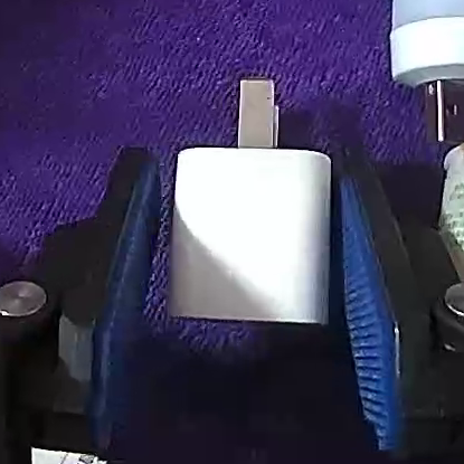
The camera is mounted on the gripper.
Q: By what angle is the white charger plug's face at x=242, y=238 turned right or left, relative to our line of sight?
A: Left by 6°.
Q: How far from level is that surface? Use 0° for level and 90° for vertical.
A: 4°.
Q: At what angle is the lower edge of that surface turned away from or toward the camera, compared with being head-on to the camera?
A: Toward the camera by 5°.
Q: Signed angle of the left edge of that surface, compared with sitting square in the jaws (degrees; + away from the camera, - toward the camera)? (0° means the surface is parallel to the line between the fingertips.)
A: 6
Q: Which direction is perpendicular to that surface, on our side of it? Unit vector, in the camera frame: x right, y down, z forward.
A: (-0.12, -0.10, -0.99)
